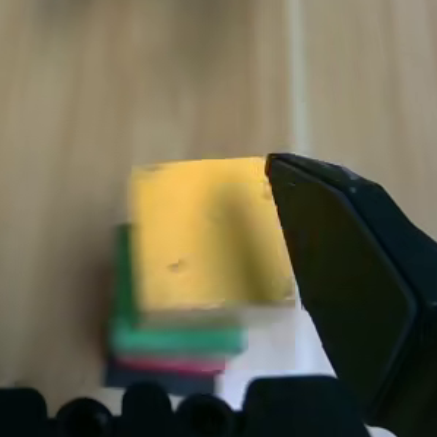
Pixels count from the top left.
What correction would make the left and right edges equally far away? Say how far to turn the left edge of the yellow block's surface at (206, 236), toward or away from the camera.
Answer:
turn it away from the camera by 7°
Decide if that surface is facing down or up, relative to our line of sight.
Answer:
up
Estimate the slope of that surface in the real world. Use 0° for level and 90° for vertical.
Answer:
5°
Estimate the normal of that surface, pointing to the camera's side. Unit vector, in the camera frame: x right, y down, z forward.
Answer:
x=0.12, y=-0.37, z=-0.92
